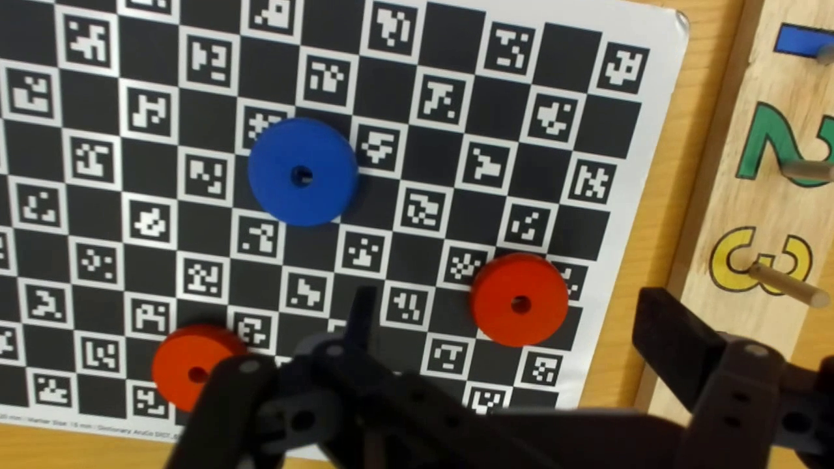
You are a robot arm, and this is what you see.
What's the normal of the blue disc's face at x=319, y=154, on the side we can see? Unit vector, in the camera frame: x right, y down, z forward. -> x=0.01, y=0.26, z=-0.97
